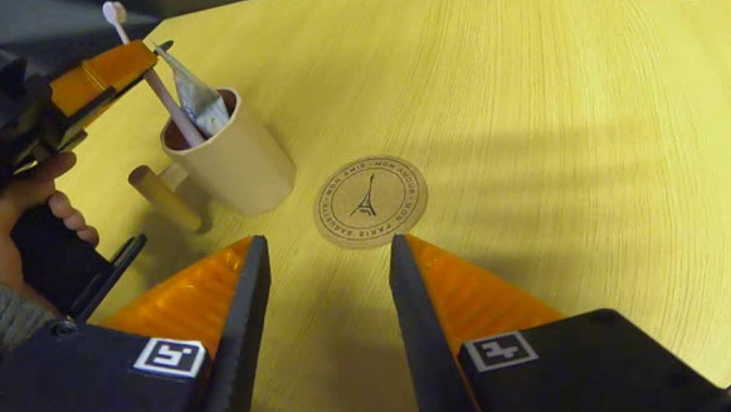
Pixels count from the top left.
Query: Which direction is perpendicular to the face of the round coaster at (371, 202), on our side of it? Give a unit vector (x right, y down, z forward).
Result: x=-0.36, y=-0.46, z=-0.81
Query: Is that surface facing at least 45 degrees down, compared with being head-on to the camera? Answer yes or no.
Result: no
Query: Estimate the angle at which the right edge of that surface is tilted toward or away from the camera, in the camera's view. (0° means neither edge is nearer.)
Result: toward the camera by 23 degrees
